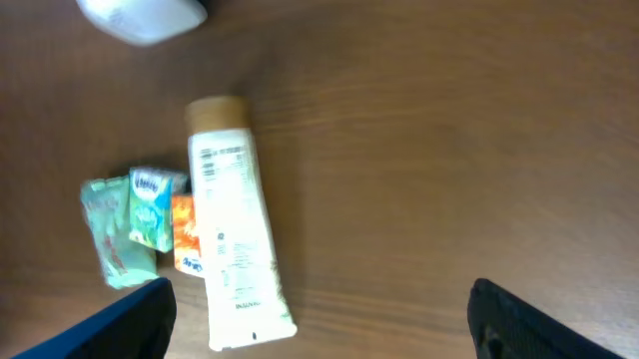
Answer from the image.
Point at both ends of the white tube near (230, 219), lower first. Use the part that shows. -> (251, 347) and (212, 97)
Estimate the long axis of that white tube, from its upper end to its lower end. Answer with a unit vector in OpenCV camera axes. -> (0.12, 0.98, 0.13)
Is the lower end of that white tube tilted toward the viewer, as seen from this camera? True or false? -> false
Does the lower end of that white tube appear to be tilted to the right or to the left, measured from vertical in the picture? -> right
